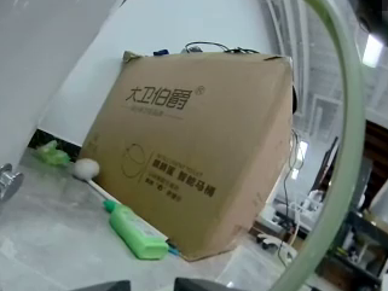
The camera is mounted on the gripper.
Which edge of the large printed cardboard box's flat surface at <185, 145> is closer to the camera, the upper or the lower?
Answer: lower
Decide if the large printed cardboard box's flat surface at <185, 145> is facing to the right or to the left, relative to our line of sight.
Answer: left
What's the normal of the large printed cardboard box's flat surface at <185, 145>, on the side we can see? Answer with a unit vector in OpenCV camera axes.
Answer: [-0.41, -0.39, -0.83]
